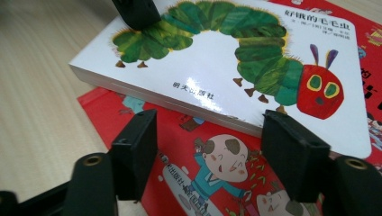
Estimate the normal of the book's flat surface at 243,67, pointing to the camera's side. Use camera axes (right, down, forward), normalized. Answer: (0.03, -0.53, -0.84)
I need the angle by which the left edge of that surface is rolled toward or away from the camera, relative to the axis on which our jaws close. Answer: Toward by 1 deg.
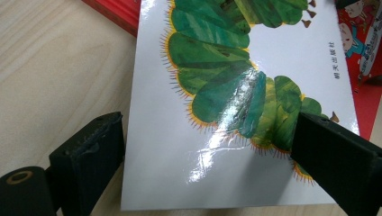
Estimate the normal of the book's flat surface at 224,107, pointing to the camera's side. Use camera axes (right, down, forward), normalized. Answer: (0.22, -0.22, -0.95)
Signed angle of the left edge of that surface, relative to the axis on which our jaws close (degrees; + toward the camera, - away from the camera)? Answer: 13
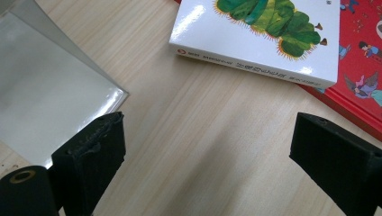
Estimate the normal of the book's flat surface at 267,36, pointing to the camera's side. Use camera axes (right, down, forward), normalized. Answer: (0.04, -0.25, -0.97)
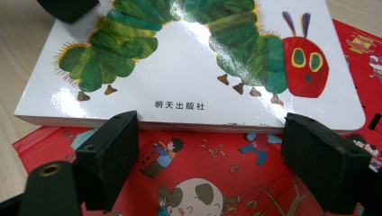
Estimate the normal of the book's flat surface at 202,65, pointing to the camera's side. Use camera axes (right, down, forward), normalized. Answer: (0.02, -0.38, -0.92)
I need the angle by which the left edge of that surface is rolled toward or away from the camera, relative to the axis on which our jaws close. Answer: Toward by 1 deg.
